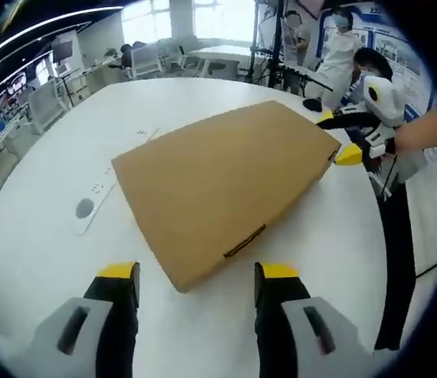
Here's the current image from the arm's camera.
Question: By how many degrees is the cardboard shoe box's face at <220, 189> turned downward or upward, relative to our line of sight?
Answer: upward by 36°

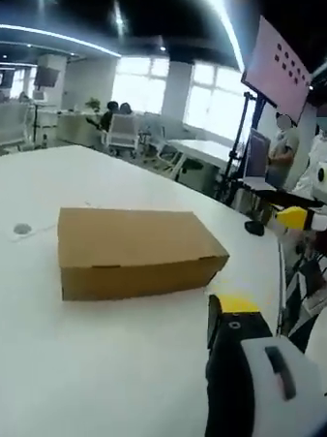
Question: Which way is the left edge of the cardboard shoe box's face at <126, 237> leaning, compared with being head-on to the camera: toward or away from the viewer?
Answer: toward the viewer

